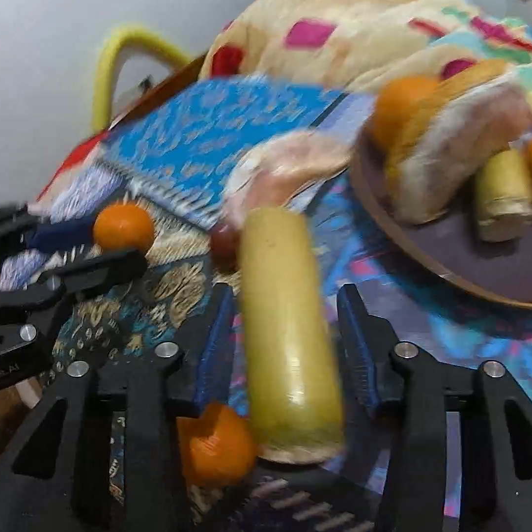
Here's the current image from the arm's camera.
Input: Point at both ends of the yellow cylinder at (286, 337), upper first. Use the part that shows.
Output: (274, 206) and (299, 464)
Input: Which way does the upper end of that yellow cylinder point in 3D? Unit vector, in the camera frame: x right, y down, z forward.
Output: [-0.04, -0.81, 0.58]
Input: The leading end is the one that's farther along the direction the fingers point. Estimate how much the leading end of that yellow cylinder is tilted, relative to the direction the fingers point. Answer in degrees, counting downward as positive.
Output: -31
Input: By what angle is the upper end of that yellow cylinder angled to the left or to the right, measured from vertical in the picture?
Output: 6 degrees to the left
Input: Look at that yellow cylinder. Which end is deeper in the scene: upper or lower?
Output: the upper end
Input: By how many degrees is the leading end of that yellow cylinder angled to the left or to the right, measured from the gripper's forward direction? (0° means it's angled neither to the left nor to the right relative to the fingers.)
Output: 5 degrees to the left
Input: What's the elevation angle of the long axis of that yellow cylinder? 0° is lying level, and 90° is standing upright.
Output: 2 degrees
